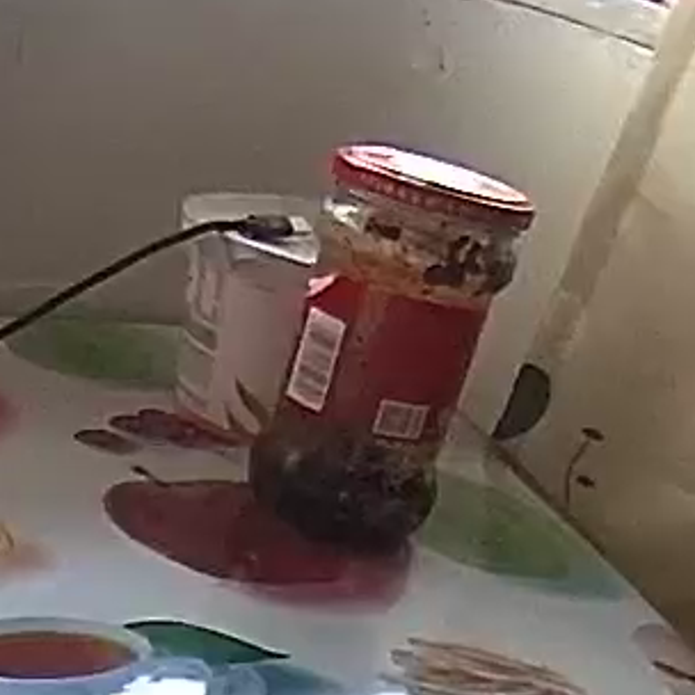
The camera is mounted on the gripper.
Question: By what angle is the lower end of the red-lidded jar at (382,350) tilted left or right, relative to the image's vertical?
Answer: 18 degrees left.

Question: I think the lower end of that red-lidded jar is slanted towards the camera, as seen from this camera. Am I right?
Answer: No.

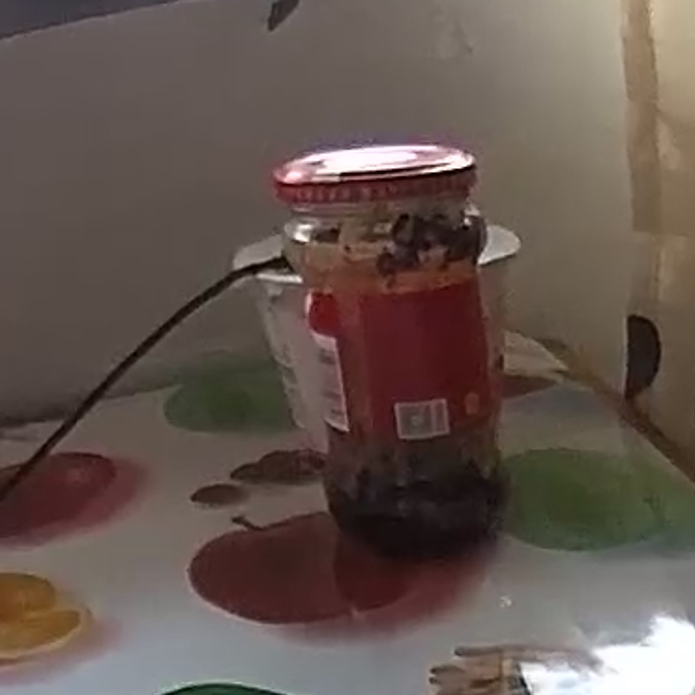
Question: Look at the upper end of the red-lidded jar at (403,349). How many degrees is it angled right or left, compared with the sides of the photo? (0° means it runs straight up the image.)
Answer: 8 degrees left.

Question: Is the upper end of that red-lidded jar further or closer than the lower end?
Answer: Closer.

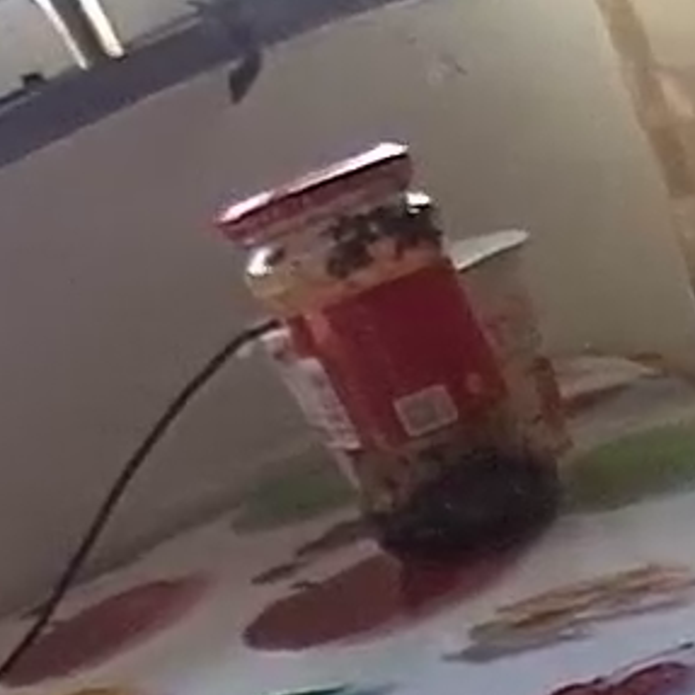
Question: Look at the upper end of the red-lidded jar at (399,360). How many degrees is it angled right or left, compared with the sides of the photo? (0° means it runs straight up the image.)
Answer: 25 degrees left.

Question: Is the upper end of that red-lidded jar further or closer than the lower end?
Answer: Closer.

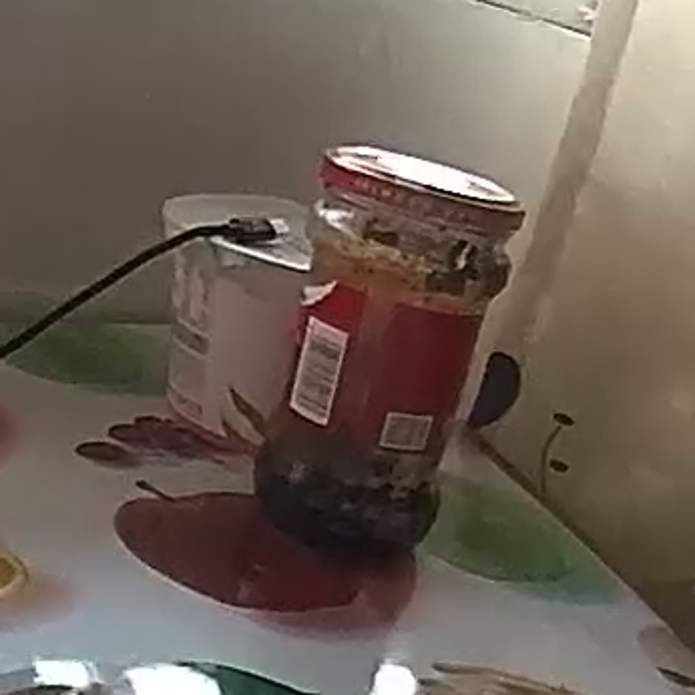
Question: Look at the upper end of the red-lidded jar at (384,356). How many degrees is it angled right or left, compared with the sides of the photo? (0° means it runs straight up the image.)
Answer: 14 degrees right.

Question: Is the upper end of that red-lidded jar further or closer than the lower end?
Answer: Closer.

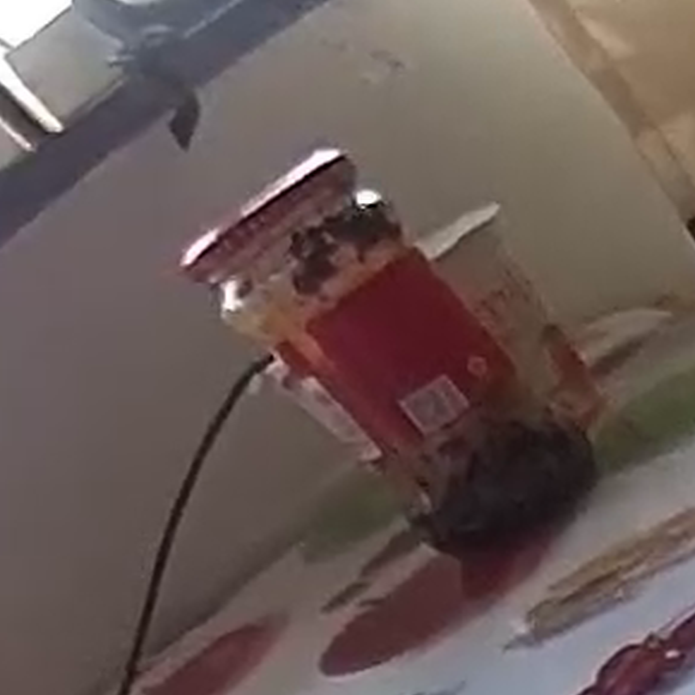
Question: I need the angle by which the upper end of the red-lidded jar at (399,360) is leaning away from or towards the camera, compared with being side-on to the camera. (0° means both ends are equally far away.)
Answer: 6 degrees towards.

